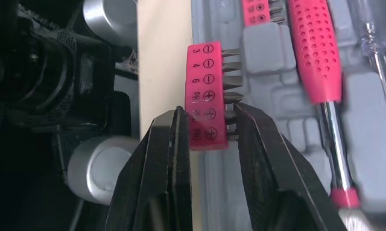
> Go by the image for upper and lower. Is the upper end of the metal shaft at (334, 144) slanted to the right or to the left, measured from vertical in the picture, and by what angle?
11 deg left.
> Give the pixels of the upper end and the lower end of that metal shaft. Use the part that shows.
(326, 102) and (343, 189)
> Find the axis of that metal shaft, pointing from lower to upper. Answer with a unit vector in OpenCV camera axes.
(-0.04, -0.99, 0.15)
